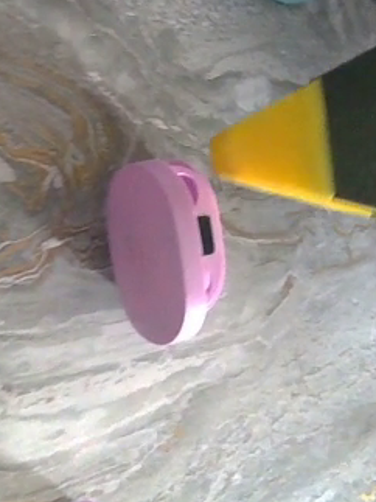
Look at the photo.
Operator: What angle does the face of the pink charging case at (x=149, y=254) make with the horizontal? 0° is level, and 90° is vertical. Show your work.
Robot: Normal (right, down, forward): (-0.81, 0.15, -0.57)
Up: (0.61, 0.00, -0.79)
Result: 87 deg
